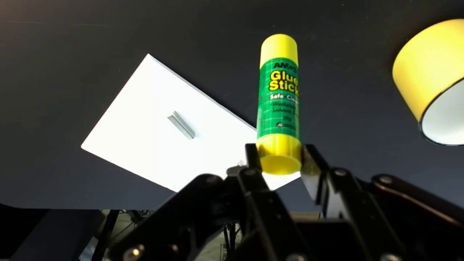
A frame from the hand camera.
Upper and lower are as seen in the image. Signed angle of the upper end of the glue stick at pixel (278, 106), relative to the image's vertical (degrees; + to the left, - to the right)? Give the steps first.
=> Ends: upper (276, 34); lower (280, 174)
Result: 2
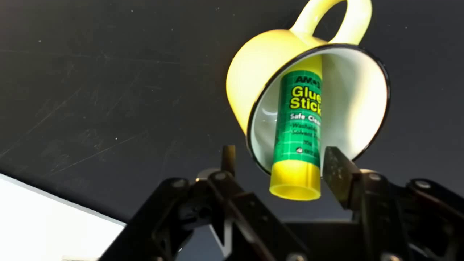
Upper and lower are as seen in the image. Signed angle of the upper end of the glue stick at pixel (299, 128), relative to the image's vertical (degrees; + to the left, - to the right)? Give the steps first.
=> Ends: upper (302, 55); lower (295, 200)
Result: -3
